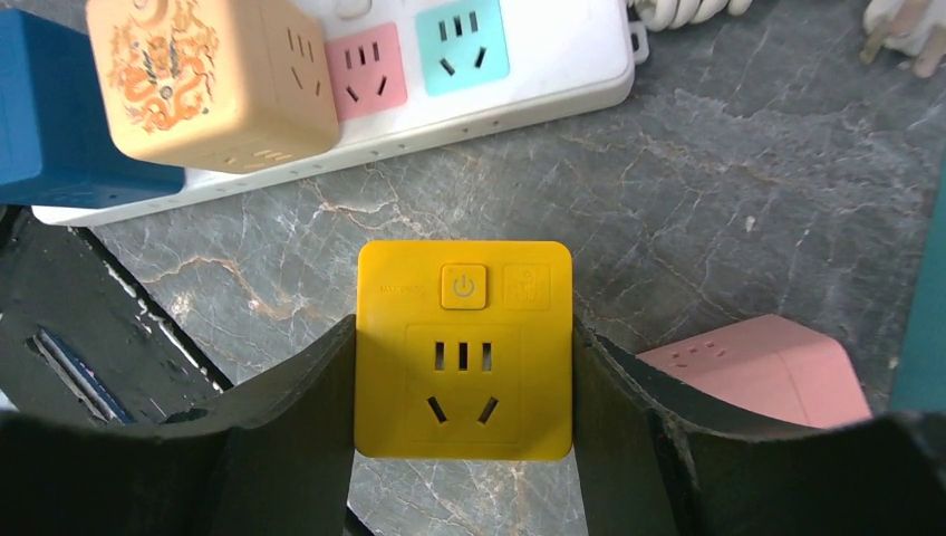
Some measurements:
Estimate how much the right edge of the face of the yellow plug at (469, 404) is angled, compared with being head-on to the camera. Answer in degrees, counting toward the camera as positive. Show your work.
Normal (right, down, forward): (0.00, -0.07, -1.00)
Result: 0

